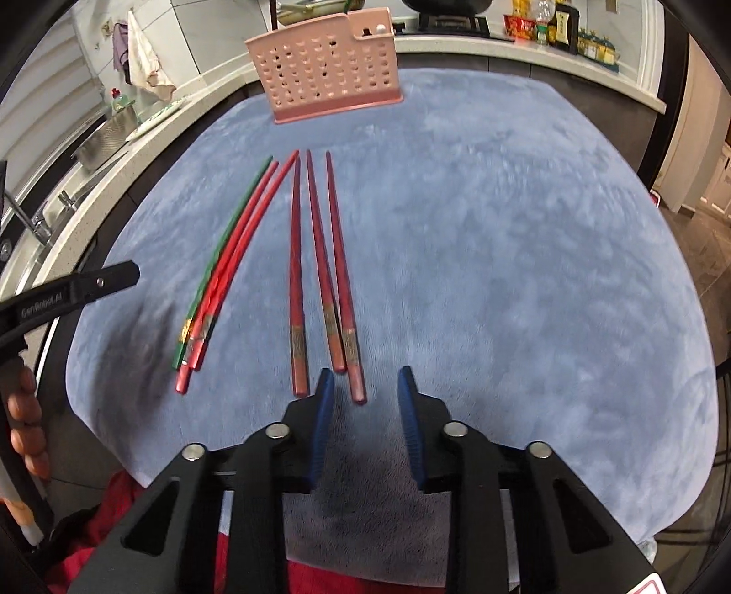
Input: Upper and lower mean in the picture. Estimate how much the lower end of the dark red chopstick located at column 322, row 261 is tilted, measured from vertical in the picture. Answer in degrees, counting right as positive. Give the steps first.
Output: Ends: lower column 340, row 372; upper column 308, row 149
Result: 8
